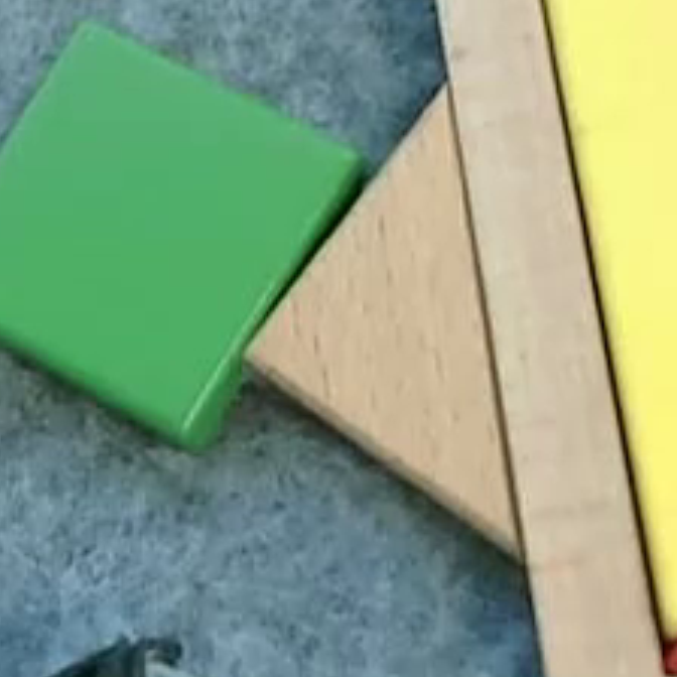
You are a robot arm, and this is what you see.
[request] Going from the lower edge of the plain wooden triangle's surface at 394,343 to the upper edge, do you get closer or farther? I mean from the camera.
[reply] farther
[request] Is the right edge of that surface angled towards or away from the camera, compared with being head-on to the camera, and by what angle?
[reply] 3° towards
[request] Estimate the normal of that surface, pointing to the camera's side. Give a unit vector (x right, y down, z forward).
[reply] x=-0.10, y=-0.26, z=-0.96
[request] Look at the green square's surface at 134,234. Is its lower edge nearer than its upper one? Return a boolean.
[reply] true
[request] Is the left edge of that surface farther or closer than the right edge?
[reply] farther
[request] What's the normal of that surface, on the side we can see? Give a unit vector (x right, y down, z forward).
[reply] x=-0.11, y=-0.26, z=-0.96
